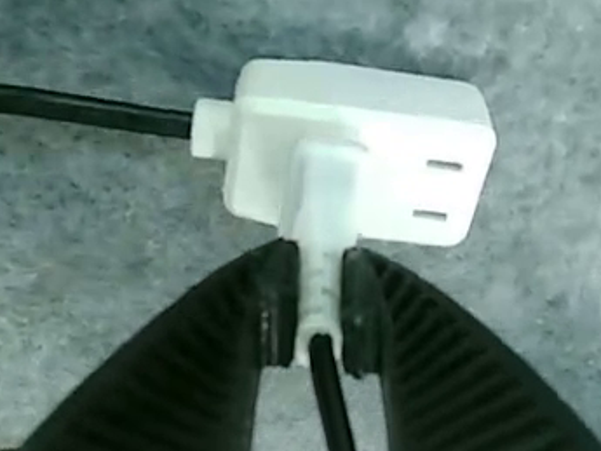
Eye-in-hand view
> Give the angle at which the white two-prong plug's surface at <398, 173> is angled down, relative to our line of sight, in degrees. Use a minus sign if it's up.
33
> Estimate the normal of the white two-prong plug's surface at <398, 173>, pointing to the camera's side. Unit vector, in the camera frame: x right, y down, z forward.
[-0.04, 0.60, -0.80]
